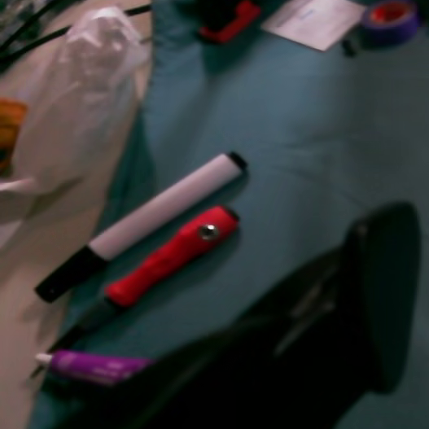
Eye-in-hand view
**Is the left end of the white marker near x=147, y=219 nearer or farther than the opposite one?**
farther

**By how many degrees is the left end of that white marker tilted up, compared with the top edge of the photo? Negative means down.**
-35

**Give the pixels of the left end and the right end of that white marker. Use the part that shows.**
x=38, y=296 and x=239, y=155

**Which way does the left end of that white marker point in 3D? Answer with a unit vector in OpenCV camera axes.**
x=-0.75, y=0.66, z=0.07

